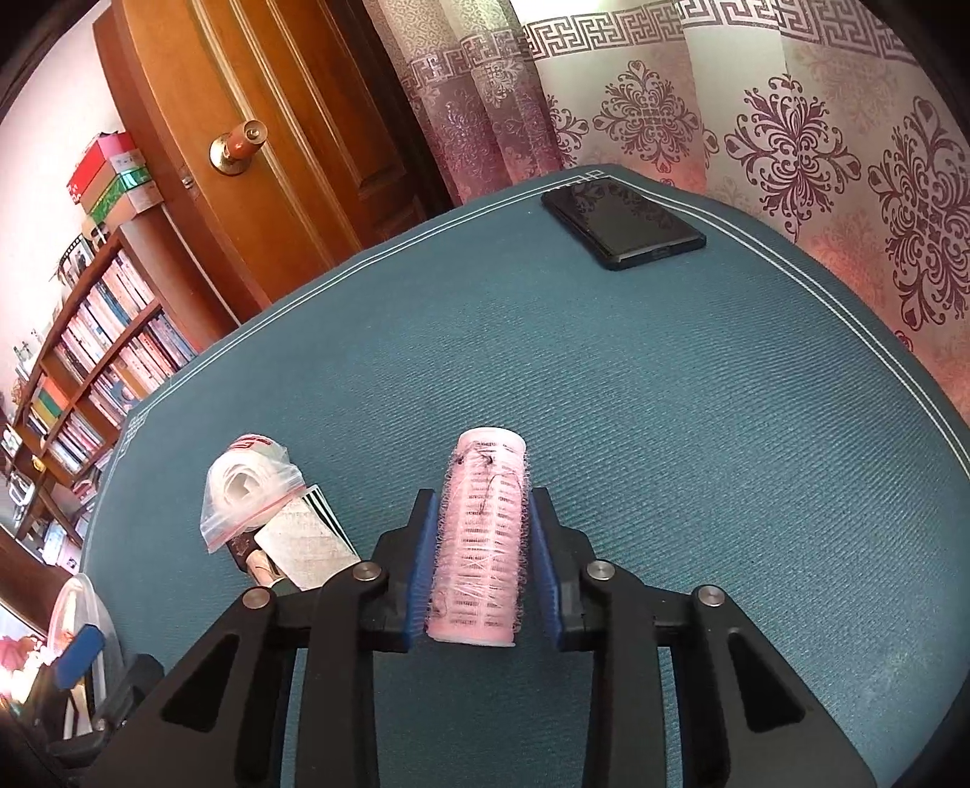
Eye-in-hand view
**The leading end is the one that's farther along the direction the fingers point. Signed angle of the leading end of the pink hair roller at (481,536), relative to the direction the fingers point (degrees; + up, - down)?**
39

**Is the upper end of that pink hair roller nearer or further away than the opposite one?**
Further away

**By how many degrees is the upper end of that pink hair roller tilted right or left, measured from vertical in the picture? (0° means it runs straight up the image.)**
Right by 4°

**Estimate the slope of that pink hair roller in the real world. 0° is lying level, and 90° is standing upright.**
3°

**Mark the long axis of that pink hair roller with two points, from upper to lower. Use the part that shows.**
(489,427) and (472,644)

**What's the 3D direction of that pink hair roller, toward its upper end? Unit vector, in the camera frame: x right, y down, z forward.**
[0.06, -0.79, 0.61]

